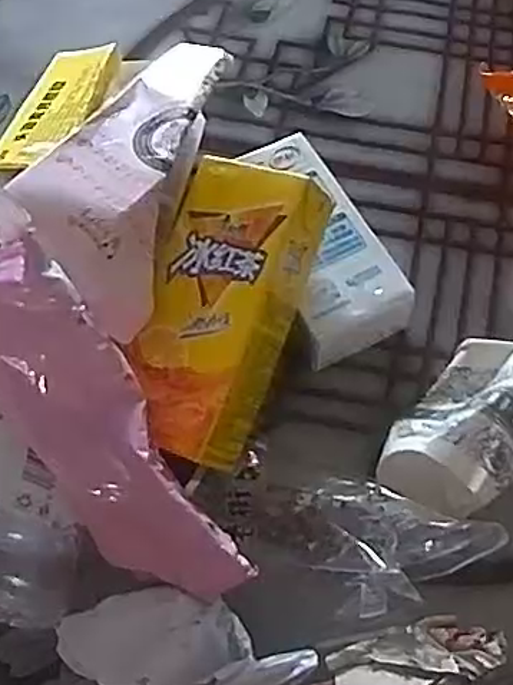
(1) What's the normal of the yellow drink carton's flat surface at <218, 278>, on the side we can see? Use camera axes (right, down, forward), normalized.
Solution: [-0.35, -0.19, -0.92]
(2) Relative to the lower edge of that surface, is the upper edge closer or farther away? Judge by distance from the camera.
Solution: Farther away
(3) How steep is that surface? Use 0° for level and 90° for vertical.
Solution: 24 degrees
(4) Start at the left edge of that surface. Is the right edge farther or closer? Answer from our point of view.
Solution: Closer
